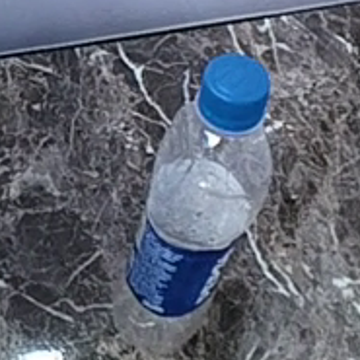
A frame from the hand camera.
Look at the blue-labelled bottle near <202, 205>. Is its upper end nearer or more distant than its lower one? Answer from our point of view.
Nearer.
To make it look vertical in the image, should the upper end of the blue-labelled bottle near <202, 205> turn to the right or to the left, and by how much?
Turn it 19 deg left.
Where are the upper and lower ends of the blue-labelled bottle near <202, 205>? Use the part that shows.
<246, 56> and <144, 349>
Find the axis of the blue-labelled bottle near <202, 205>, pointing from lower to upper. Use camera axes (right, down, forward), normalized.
(0.19, -0.67, -0.72)
